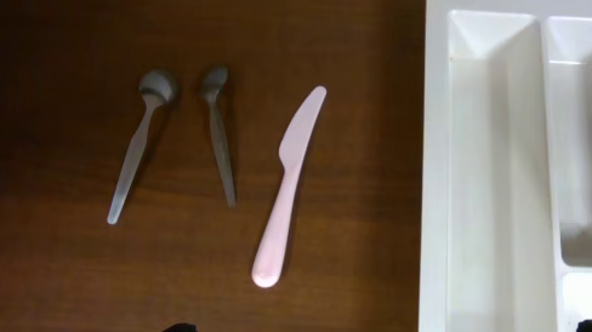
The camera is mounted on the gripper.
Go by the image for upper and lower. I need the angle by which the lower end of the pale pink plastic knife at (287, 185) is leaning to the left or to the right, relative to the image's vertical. Left by 13°.
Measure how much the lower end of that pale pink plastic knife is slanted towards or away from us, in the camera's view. Towards by 16°.
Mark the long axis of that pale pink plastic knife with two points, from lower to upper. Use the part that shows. (263, 287) and (311, 83)
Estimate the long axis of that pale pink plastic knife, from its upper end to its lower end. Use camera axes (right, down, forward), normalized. [-0.22, 0.92, -0.31]
